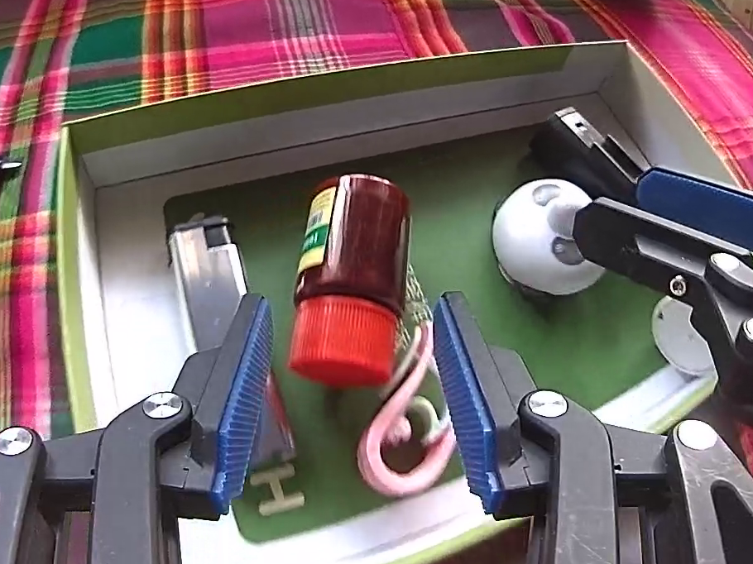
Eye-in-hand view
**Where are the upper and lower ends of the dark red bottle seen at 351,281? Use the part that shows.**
365,174 and 338,387

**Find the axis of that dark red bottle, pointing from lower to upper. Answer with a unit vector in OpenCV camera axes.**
(0.09, -0.92, 0.39)

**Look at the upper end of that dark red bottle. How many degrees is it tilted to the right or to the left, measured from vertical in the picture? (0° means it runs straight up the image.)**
right by 7°

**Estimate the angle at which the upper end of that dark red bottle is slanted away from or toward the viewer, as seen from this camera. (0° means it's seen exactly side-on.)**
away by 24°

